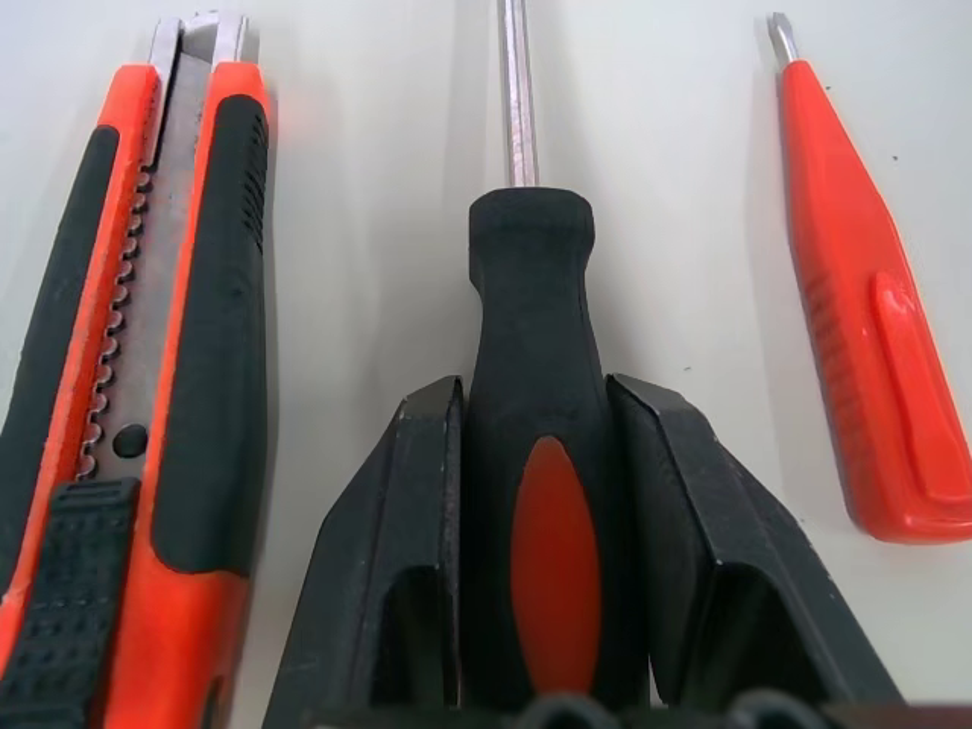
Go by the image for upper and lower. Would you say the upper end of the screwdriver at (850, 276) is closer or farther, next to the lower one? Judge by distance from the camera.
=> Farther.
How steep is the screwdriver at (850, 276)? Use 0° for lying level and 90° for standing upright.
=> 2 deg.
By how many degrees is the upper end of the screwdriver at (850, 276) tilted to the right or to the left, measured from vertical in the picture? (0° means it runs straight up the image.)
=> Left by 15 deg.
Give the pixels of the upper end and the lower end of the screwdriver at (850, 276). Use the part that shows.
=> (777, 12) and (922, 542)
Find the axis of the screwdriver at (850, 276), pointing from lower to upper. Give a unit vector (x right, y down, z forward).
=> (0.05, -0.89, 0.45)
